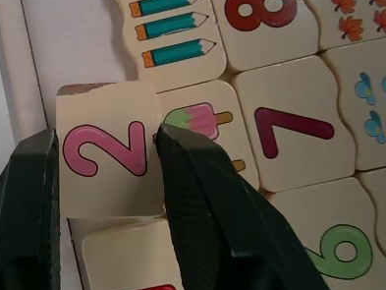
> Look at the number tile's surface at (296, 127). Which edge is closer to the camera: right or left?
The left edge.
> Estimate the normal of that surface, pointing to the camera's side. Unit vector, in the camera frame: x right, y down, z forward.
(0.25, 0.04, -0.97)
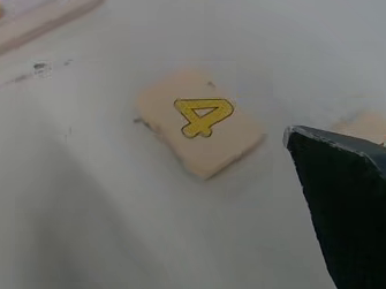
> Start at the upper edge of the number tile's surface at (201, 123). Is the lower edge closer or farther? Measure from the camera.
Closer.
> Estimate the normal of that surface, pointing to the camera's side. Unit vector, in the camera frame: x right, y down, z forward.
(0.22, -0.51, -0.83)
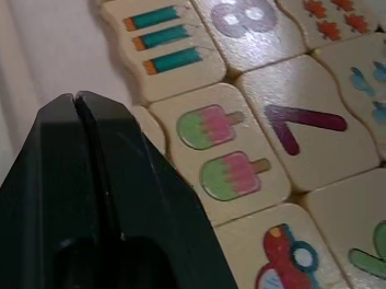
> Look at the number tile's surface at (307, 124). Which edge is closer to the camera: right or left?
The left edge.
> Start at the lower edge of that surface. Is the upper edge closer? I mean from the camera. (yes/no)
No.
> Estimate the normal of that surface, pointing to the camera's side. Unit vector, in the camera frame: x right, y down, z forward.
(0.35, -0.27, -0.90)
